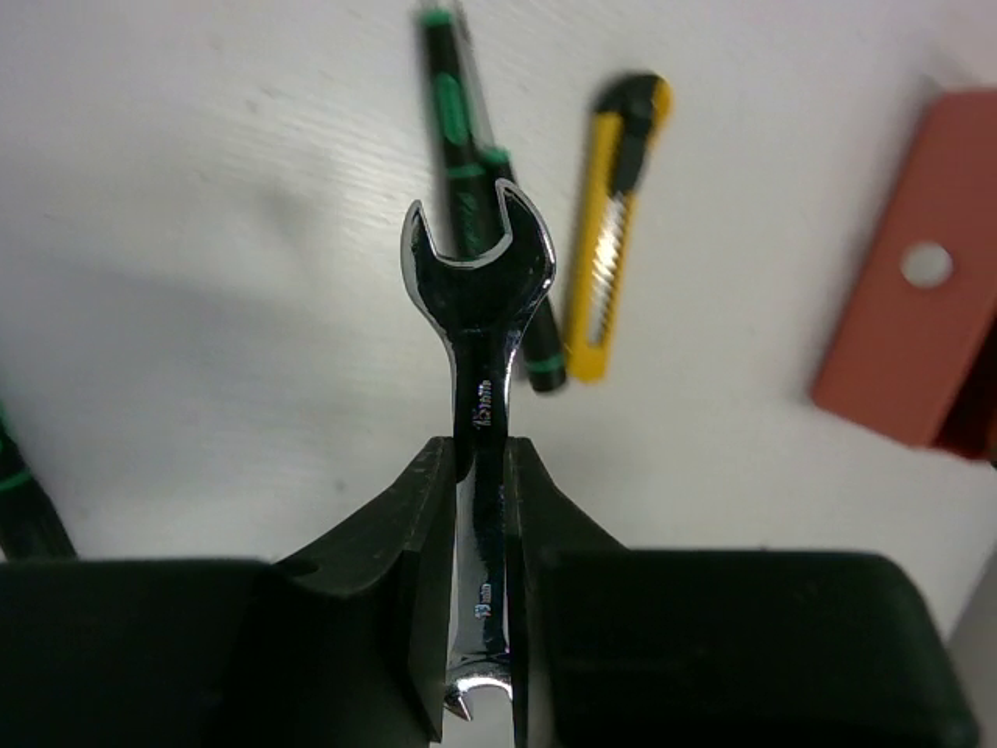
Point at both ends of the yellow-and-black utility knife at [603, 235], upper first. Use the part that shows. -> [631, 70] and [578, 381]
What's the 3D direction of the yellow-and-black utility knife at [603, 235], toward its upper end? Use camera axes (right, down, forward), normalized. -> (0.11, -0.94, -0.33)
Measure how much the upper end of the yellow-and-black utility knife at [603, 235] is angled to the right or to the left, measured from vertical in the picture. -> 10 deg right
